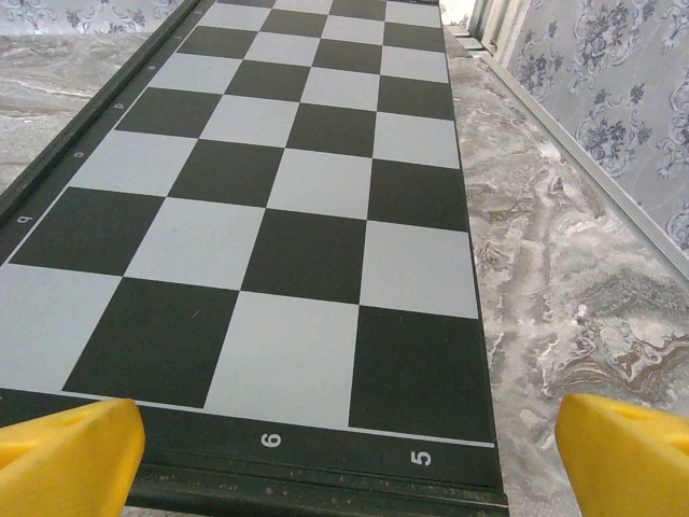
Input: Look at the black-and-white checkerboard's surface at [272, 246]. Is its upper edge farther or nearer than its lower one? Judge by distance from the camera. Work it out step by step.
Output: Normal (right, down, forward): (0.06, -0.64, -0.77)
Result: Farther.
